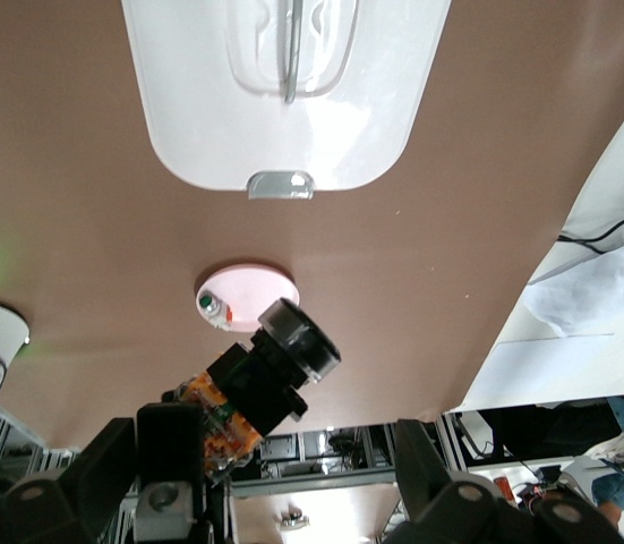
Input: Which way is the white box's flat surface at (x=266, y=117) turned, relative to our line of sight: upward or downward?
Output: down
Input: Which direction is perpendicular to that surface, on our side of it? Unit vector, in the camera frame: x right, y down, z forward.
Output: [0.11, 0.73, -0.68]
